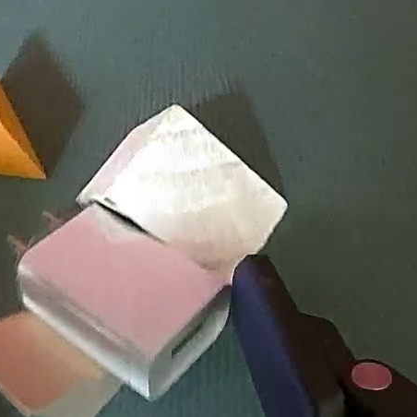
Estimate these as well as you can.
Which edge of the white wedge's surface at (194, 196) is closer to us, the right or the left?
the left edge

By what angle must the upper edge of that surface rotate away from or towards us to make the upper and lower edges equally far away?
turn it towards us by 2 degrees

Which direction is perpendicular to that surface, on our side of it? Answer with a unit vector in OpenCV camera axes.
(0.36, -0.01, -0.93)

